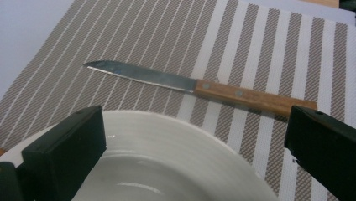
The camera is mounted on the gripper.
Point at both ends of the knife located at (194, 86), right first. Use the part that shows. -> (314, 113) and (84, 61)
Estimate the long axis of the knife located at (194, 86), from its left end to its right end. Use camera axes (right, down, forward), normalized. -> x=0.95, y=0.23, z=-0.22
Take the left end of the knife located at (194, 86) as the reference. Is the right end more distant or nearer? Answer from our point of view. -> nearer
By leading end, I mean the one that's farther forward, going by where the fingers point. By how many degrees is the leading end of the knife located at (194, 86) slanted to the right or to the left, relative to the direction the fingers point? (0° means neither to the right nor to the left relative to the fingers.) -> to the left by 73 deg
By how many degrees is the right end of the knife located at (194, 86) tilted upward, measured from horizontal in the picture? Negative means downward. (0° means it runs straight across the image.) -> -13
